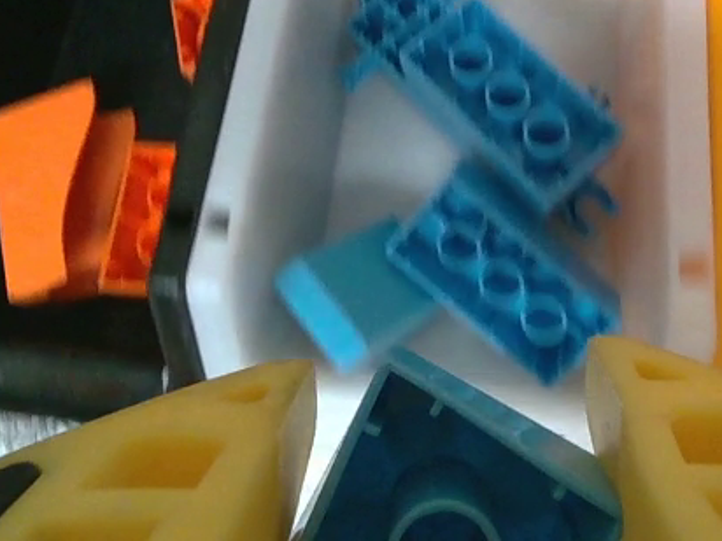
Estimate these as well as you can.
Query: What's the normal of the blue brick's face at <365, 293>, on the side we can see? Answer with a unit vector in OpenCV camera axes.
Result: x=0.46, y=-0.54, z=-0.71
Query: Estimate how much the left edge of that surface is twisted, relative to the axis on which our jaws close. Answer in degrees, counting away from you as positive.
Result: -32
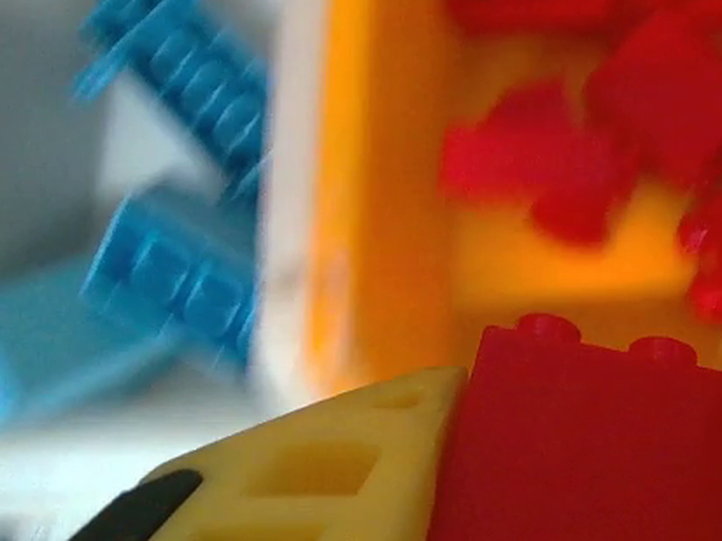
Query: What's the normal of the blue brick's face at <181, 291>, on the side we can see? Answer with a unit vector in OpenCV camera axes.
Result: x=-0.34, y=0.36, z=-0.87
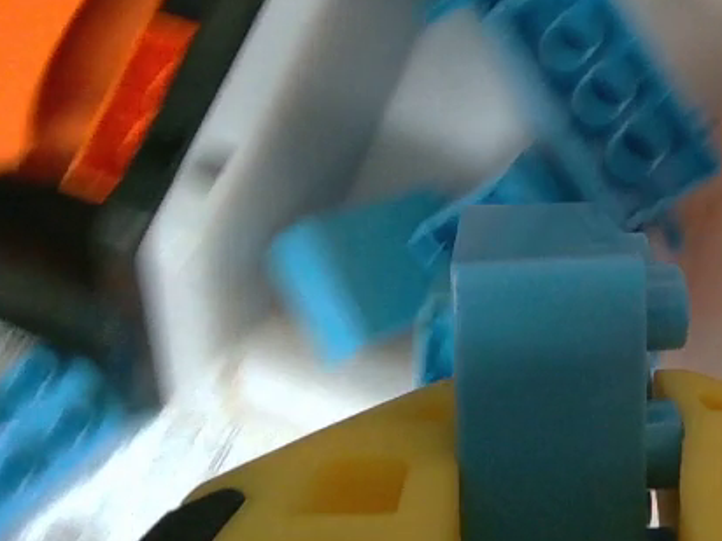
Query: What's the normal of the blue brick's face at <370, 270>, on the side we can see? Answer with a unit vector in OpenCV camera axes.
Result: x=0.49, y=-0.31, z=-0.82
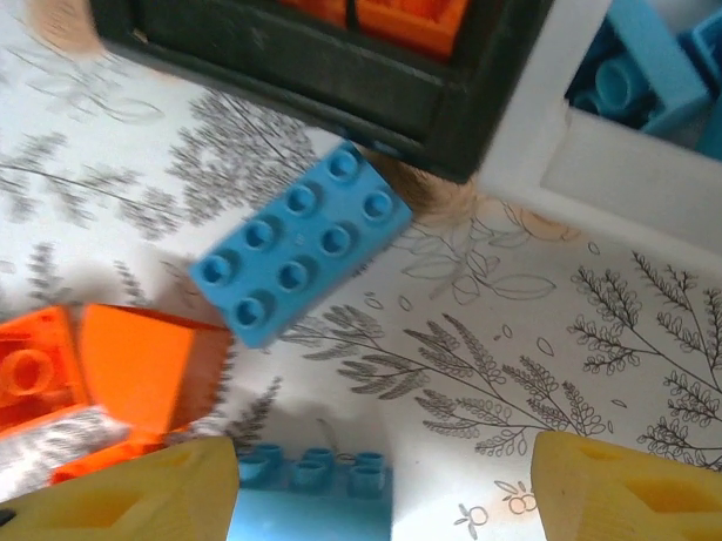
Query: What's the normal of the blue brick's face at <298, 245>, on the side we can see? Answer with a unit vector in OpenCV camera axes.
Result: x=-0.06, y=-0.14, z=-0.99
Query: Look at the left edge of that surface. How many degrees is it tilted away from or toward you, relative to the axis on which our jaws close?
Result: away from me by 1°
